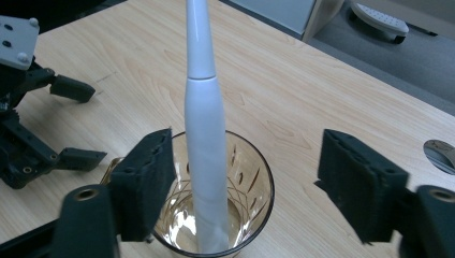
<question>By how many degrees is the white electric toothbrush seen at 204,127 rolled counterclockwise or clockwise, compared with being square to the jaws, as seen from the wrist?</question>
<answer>counterclockwise by 3°</answer>
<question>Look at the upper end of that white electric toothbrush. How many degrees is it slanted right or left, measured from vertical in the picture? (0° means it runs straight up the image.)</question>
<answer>left by 5°</answer>
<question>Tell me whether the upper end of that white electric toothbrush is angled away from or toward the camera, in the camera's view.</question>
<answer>toward</answer>
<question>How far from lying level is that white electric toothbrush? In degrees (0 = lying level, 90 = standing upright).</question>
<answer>56°</answer>
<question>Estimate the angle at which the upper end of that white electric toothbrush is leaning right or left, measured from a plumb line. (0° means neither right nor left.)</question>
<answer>left by 7°</answer>
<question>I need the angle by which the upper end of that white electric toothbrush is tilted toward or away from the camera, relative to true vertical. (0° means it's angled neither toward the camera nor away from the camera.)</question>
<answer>away by 34°</answer>
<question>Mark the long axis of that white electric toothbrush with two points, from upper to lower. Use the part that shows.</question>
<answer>194,0 and 215,252</answer>
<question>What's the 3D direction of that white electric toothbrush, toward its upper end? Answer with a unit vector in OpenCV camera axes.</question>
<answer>[-0.04, -0.93, -0.37]</answer>
